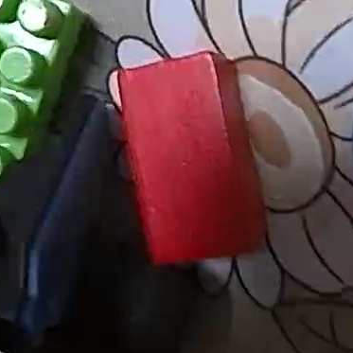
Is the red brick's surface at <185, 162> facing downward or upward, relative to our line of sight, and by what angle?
5 deg down
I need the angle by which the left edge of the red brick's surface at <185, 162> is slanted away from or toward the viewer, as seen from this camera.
12 deg away
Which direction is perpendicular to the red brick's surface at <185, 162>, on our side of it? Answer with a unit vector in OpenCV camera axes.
[-0.22, 0.11, -0.97]
